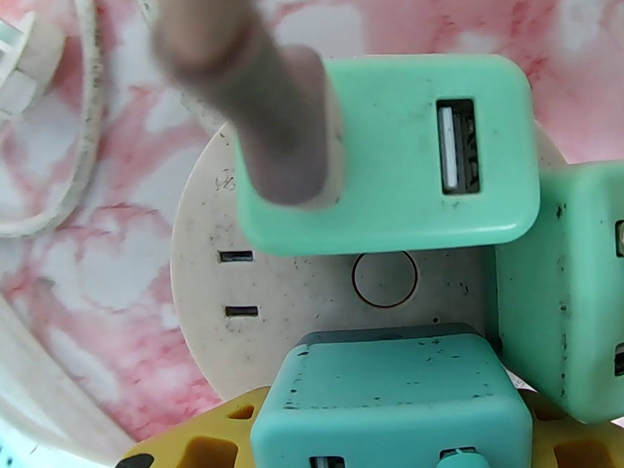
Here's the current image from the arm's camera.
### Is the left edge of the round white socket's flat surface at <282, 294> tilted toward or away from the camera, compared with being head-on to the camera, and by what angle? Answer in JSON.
{"direction": "away", "degrees": 12}

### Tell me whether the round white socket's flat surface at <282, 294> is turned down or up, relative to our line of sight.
down

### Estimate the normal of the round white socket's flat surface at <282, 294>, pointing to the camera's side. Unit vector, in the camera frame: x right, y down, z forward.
(-0.15, 0.13, -0.98)

